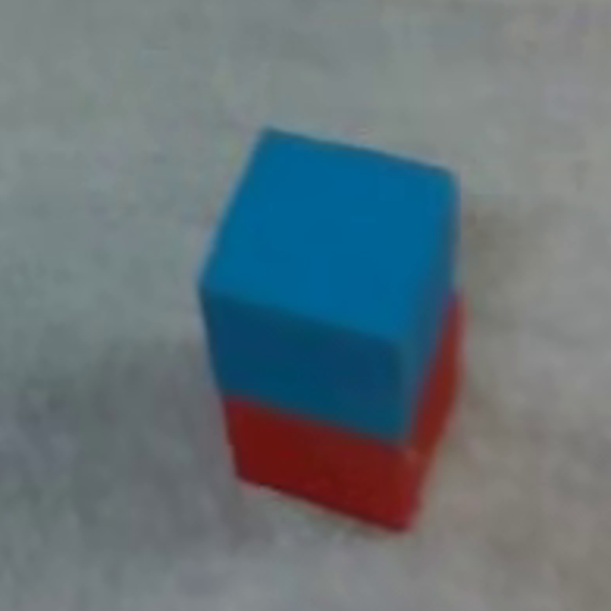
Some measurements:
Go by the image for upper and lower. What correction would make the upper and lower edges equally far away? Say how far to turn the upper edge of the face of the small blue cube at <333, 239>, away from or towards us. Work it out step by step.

Normal (right, down, forward): x=-0.04, y=-0.53, z=-0.85
Result: turn it towards us by 34 degrees

